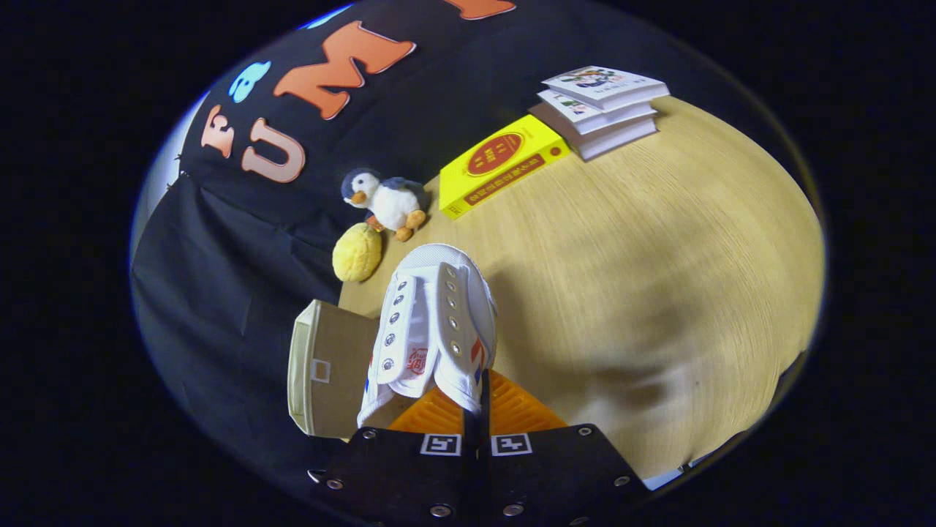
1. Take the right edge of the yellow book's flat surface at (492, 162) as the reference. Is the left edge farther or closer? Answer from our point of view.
Farther
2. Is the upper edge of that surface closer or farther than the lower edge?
Farther
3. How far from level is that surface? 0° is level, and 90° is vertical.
2°
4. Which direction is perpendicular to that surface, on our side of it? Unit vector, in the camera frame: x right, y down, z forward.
(-0.64, -0.39, -0.66)
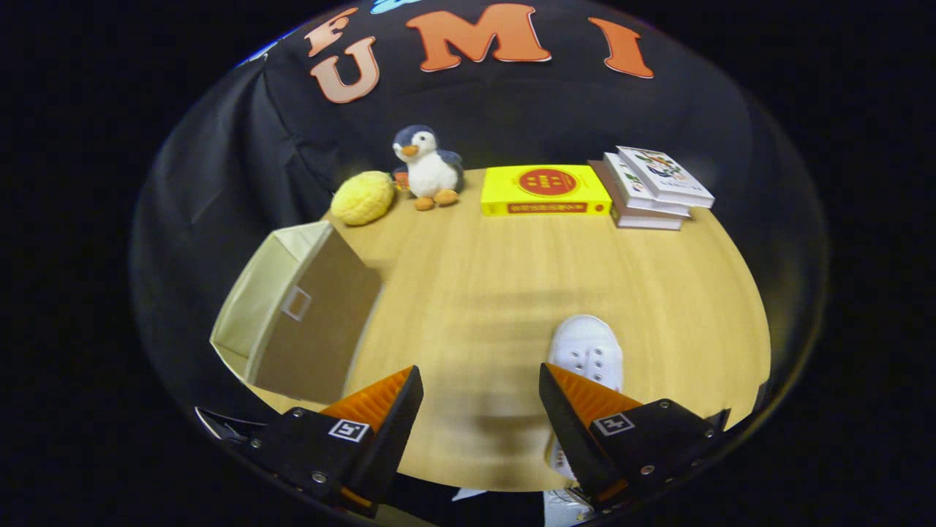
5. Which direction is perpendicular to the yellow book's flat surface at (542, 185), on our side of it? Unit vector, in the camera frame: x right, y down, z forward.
(-0.22, -0.61, -0.76)
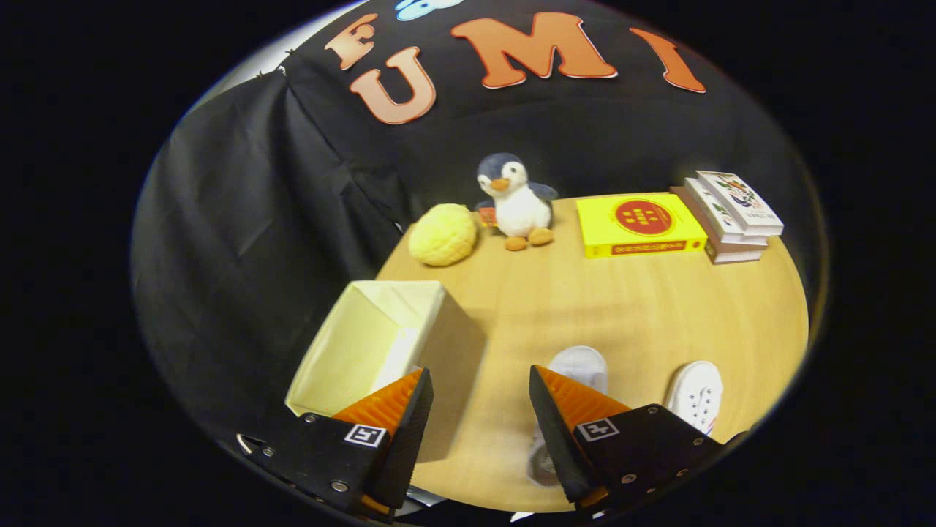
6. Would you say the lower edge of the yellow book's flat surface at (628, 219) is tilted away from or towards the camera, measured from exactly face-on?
Towards
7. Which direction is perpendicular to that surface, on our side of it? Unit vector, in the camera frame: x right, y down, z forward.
(-0.39, -0.66, -0.64)
